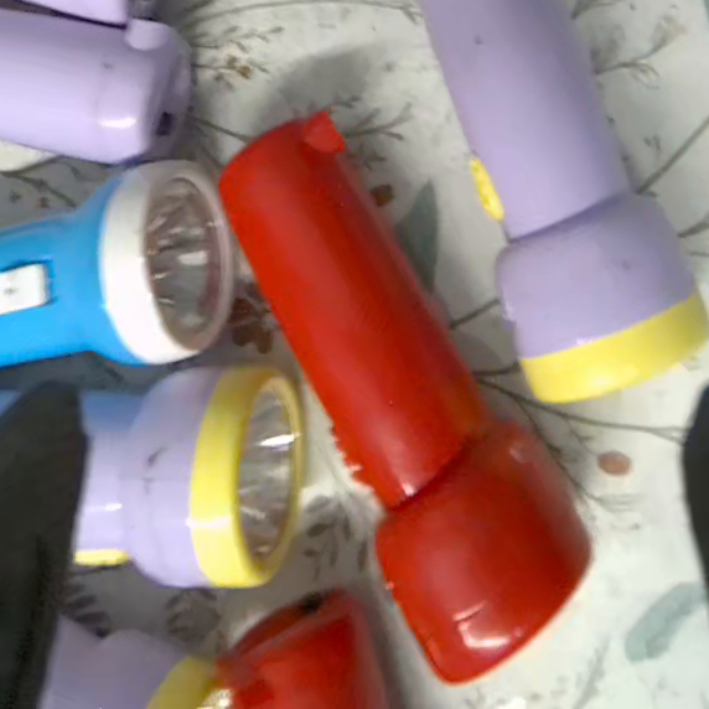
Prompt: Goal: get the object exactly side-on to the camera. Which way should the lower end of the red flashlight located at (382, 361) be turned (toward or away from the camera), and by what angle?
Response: turn it toward the camera by 1 deg

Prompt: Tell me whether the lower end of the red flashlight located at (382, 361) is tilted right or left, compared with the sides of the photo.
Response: right

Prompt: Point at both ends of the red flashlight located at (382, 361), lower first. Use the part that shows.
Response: (528, 640) and (264, 135)

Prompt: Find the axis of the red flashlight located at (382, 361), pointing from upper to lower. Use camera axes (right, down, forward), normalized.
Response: [0.52, 0.85, -0.01]

